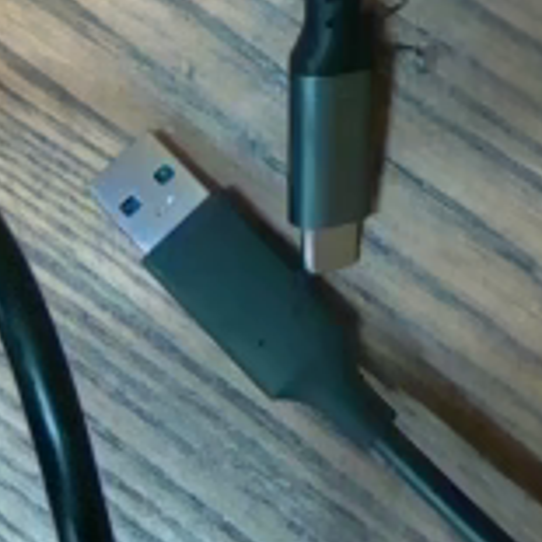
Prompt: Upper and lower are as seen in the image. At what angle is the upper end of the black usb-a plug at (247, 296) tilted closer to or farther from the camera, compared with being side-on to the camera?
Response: 3 degrees farther

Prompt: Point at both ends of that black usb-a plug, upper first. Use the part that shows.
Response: (117, 159) and (382, 436)

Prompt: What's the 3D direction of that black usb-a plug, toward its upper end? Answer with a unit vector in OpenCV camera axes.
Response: (-0.69, -0.72, 0.05)

